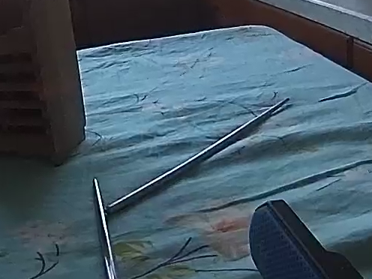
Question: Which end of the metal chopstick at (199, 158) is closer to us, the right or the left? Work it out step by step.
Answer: Ends: left (107, 212); right (288, 99)
Axis, right to left (right, down, forward): x=-0.68, y=0.38, z=-0.62
Result: the left end

